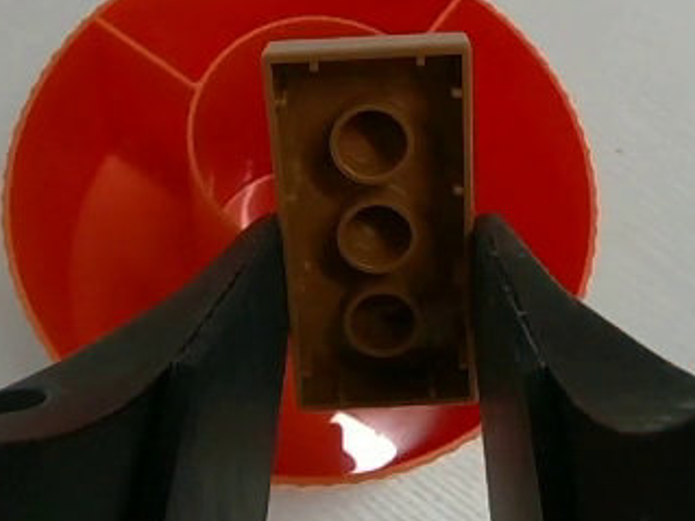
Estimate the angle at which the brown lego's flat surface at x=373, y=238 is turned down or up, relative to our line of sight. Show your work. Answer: Normal (right, down, forward): x=0.01, y=0.40, z=-0.92
Result: 22° down
